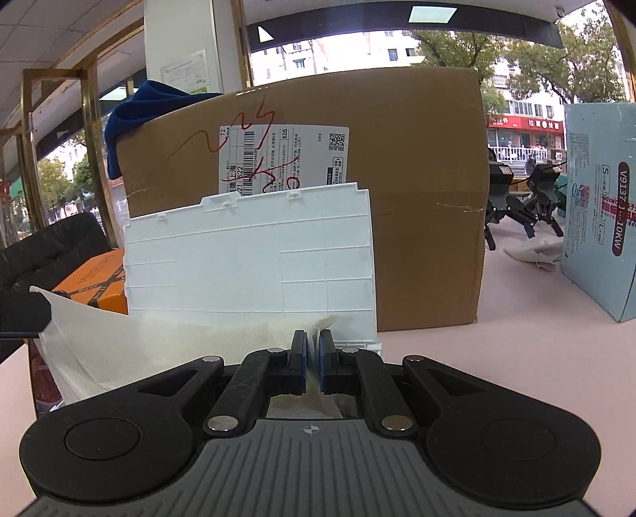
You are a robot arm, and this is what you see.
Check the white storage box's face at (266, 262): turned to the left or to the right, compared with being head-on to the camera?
left
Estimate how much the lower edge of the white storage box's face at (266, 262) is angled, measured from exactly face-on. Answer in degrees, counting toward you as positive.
0
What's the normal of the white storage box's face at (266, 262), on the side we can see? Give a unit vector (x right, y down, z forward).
(-0.21, -0.02, -0.98)
